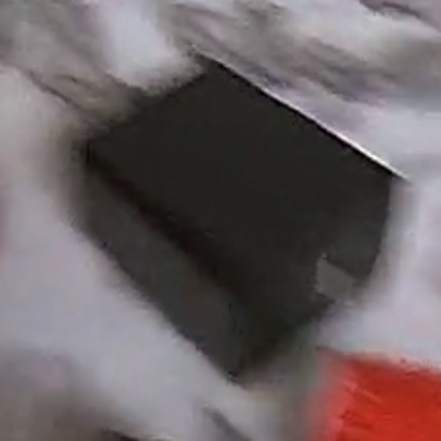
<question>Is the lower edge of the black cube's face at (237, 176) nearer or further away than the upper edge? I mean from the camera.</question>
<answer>Nearer</answer>
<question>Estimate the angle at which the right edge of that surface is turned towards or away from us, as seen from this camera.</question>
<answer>1 deg away from us</answer>
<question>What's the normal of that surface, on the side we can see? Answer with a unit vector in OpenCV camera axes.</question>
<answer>(0.00, -0.70, -0.72)</answer>
